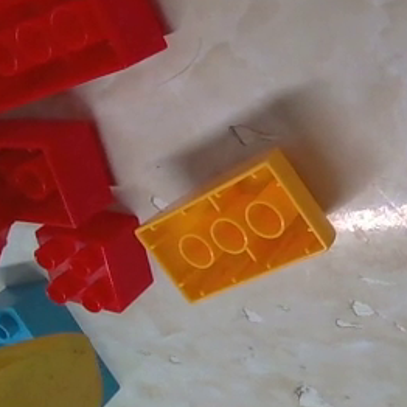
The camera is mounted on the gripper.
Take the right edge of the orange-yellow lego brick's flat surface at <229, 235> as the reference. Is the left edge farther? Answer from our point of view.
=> Yep
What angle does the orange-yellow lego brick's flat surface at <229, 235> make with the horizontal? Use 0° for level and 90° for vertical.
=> 0°
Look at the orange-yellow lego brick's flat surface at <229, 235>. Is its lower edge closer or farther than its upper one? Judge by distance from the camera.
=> Farther
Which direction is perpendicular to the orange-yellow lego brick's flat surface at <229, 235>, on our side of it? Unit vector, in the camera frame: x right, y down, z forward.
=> [-0.54, 0.50, -0.68]
